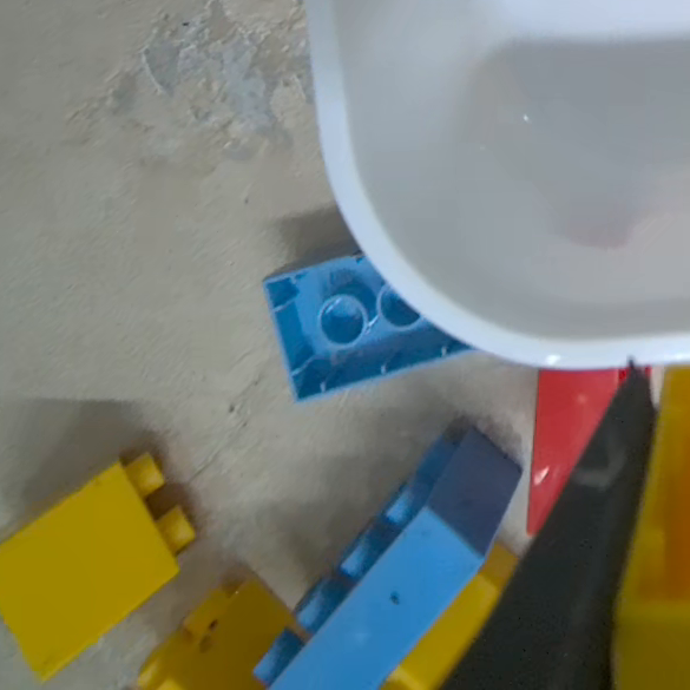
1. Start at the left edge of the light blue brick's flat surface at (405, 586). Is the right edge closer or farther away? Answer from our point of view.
closer
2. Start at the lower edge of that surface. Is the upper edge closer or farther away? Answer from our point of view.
closer
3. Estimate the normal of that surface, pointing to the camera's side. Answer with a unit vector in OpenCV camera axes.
x=-0.45, y=0.38, z=-0.81
